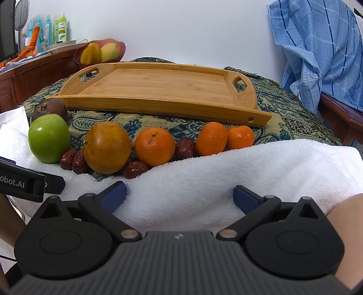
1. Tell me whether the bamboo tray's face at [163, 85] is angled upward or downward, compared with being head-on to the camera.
upward
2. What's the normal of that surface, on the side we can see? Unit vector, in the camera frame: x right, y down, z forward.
[0.07, -0.78, -0.62]
